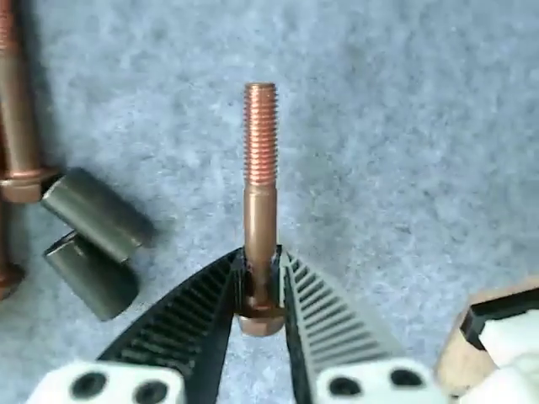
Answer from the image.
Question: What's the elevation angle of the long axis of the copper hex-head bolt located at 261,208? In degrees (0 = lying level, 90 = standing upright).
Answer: 7 degrees.

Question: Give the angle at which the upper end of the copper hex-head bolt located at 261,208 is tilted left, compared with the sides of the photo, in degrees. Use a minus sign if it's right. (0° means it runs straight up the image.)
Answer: -1

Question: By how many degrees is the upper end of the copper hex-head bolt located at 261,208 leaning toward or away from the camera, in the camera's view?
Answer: 19 degrees toward.

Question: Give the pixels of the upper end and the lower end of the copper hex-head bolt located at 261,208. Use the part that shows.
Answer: 263,82 and 259,335

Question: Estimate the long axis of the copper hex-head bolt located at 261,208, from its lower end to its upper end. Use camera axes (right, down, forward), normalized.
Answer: [0.02, -0.96, -0.27]

